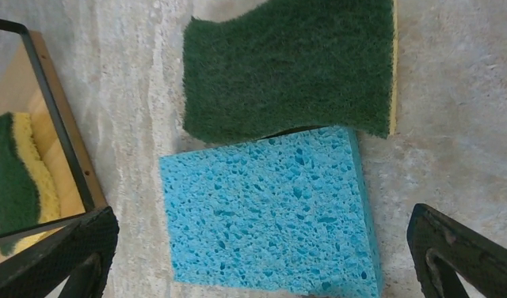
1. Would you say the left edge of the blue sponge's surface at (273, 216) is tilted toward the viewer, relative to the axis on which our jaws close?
Nope.
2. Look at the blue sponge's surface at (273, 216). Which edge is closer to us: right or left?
Right.
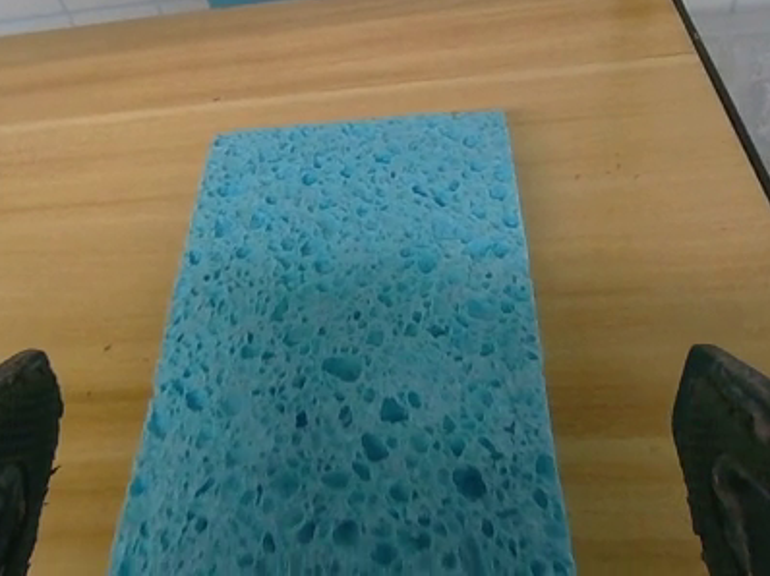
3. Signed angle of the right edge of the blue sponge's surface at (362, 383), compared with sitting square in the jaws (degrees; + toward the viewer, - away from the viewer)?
8
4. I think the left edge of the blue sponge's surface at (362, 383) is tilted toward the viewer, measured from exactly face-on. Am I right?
Nope.
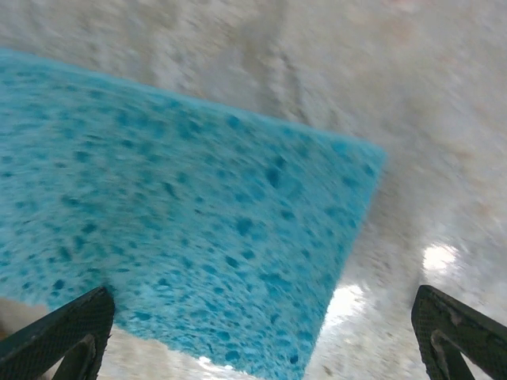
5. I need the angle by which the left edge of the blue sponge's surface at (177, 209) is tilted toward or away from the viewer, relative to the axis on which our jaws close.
Away by 4 degrees.
